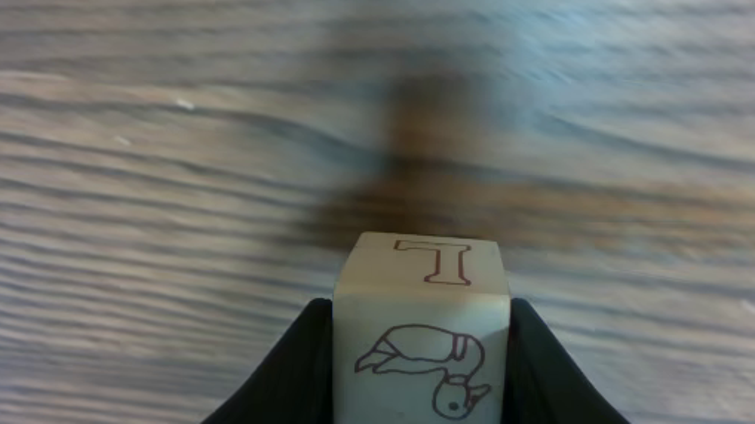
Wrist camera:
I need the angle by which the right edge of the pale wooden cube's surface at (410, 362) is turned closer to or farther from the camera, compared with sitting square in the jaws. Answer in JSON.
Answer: {"direction": "closer", "degrees": 1}
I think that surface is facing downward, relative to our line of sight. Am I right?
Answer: Yes
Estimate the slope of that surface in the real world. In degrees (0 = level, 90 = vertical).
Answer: 3 deg
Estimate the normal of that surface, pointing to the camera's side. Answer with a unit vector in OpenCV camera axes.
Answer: (-0.07, 0.20, -0.98)
